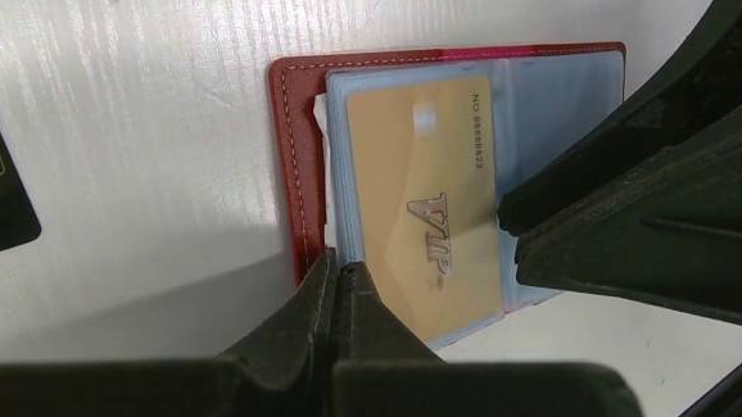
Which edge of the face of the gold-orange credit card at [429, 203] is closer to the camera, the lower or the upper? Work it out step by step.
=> Normal (right, down, forward): x=0.51, y=0.14, z=-0.85
Result: The upper edge.
